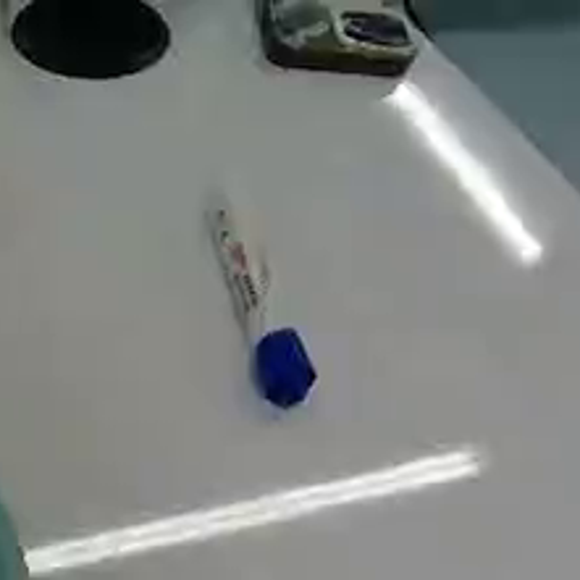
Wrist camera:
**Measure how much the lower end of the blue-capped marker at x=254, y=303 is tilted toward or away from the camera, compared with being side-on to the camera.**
toward the camera by 43°

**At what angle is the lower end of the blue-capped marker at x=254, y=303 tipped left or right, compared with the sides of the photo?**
right by 22°

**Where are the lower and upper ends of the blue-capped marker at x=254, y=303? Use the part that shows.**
x=295, y=404 and x=211, y=197

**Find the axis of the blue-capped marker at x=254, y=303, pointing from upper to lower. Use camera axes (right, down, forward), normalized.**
x=0.35, y=0.66, z=-0.67

